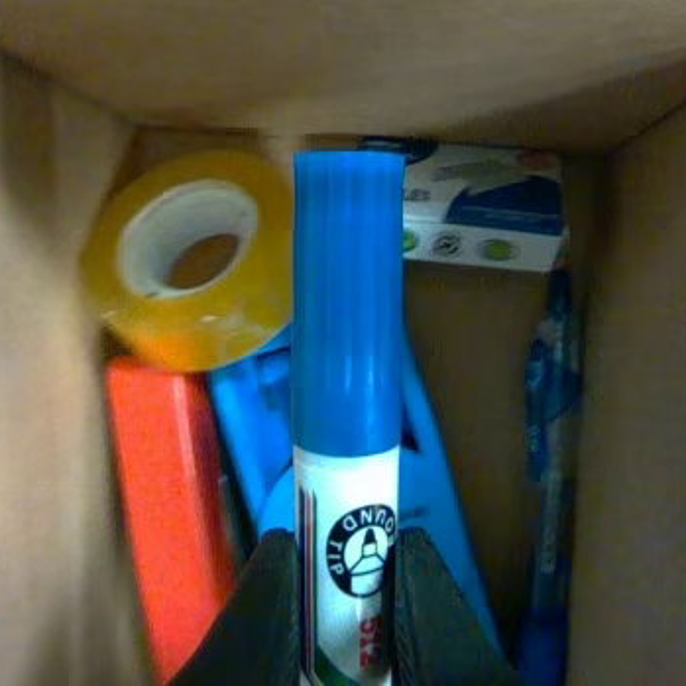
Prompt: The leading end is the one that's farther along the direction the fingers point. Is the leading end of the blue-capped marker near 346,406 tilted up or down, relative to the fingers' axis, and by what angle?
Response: 68° up

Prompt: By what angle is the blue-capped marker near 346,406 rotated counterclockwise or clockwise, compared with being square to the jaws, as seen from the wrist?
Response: 1° counterclockwise

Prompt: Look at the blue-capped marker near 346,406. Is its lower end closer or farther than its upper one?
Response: farther

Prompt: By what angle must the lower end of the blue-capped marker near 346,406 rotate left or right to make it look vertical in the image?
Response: 0°

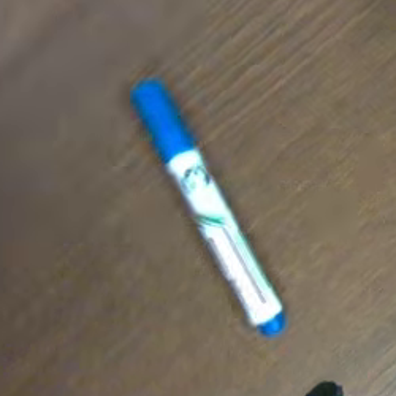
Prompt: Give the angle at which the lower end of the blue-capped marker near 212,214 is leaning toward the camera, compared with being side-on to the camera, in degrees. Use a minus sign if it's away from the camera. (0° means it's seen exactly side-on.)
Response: 7

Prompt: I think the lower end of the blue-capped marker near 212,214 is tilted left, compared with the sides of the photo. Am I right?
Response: no

